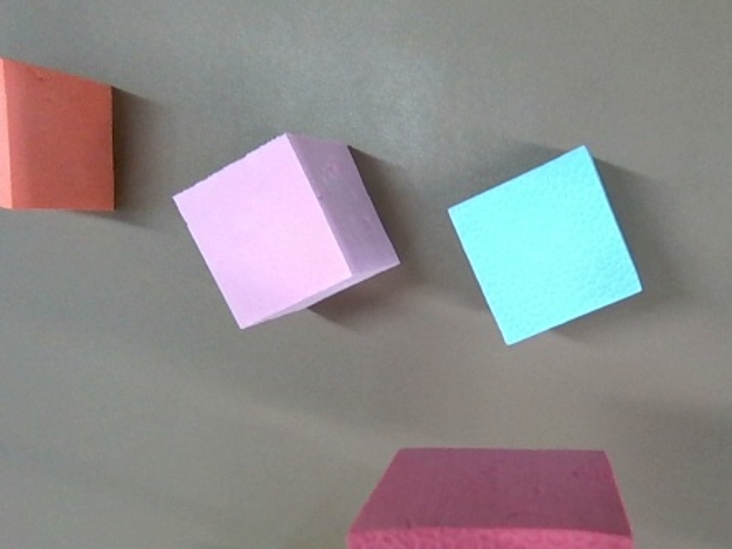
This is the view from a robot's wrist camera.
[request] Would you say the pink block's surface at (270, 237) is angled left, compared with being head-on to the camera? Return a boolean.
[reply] True
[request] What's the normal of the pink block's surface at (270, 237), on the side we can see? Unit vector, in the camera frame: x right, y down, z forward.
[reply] [-0.37, 0.11, -0.92]
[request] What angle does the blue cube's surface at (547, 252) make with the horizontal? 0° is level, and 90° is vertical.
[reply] 1°.
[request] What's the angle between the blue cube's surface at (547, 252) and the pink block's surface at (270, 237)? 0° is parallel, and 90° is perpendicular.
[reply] 0°.
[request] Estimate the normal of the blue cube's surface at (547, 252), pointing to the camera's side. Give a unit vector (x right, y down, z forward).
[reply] [-0.37, 0.11, -0.92]
